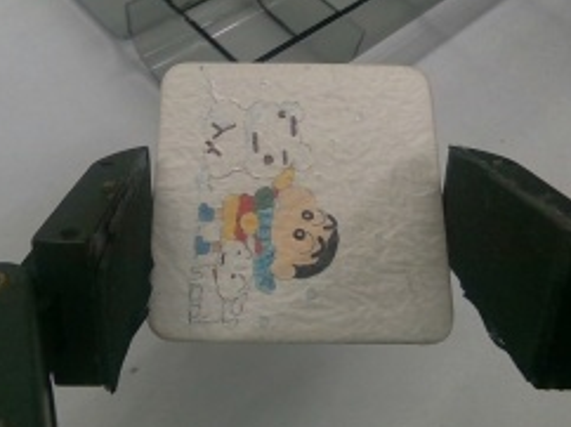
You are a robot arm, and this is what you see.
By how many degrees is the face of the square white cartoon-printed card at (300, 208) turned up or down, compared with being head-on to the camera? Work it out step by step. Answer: Normal (right, down, forward): (0.06, -0.22, -0.97)
Result: up by 13 degrees
